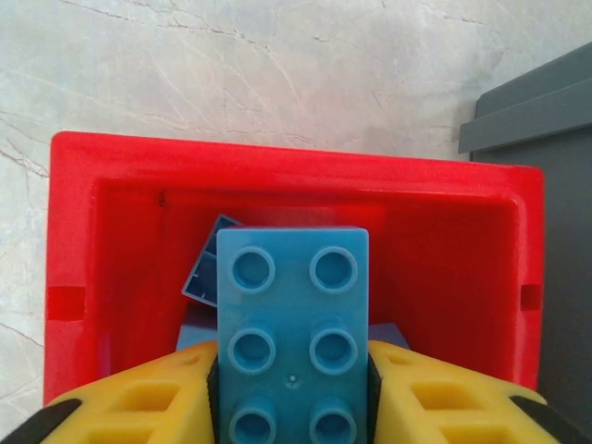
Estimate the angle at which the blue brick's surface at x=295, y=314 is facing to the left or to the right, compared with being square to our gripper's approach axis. 2 degrees right
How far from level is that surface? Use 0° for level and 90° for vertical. 11 degrees
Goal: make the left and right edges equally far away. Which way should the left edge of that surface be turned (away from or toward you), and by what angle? Turn it 2 degrees away from me
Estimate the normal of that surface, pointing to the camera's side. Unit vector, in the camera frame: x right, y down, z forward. (0.04, -0.04, -1.00)
